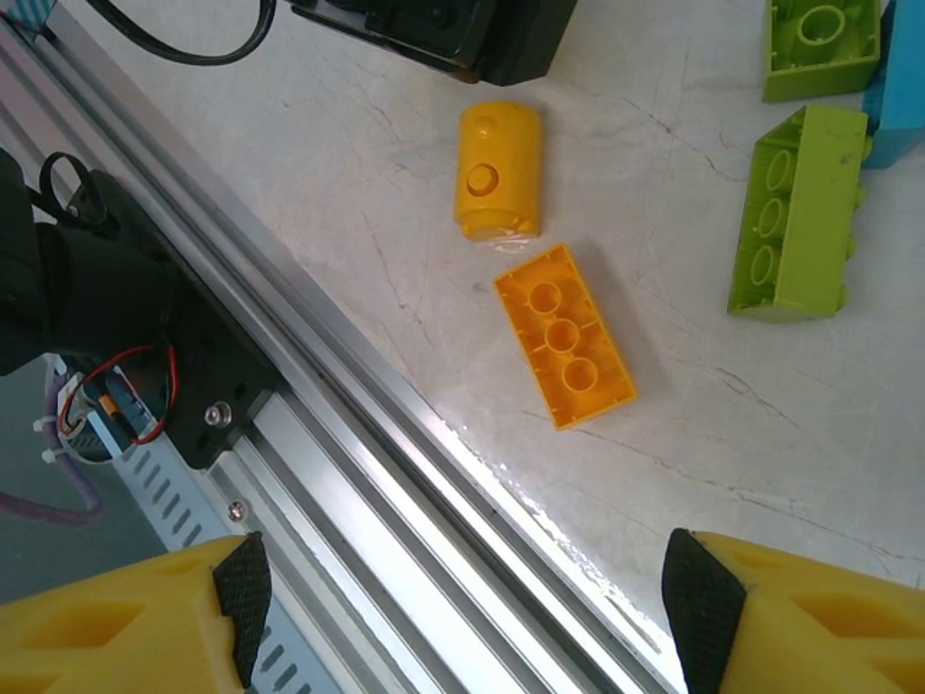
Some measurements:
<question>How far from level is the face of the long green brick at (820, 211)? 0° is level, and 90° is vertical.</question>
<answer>8°</answer>
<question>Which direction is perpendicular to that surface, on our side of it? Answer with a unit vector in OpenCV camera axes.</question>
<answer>[-0.27, -0.04, -0.96]</answer>
